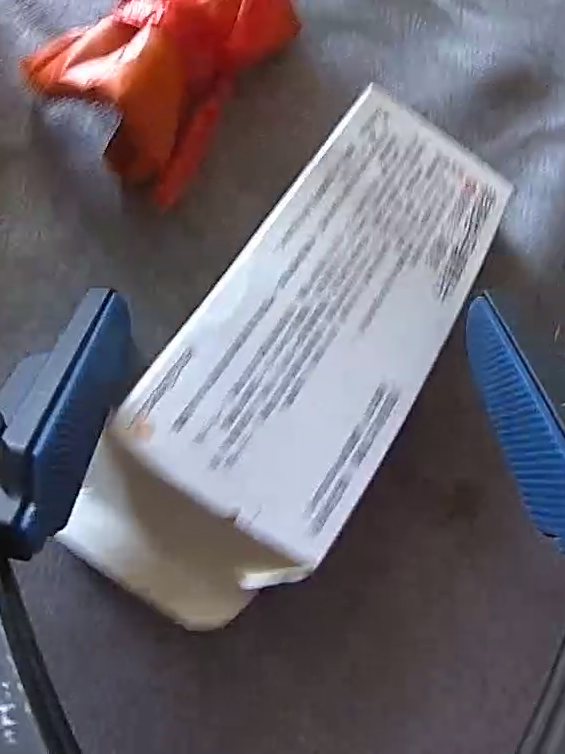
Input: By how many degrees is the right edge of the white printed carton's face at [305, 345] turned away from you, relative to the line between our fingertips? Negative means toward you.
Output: 17
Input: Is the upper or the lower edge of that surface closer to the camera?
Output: The lower edge
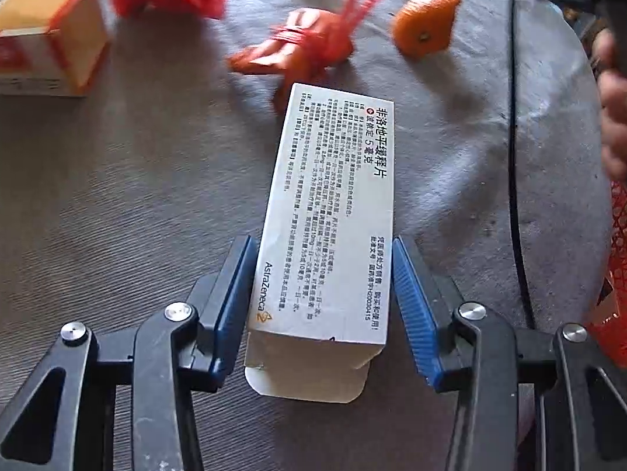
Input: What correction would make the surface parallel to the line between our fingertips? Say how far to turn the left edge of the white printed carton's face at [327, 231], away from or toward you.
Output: Turn it away from me by 6°
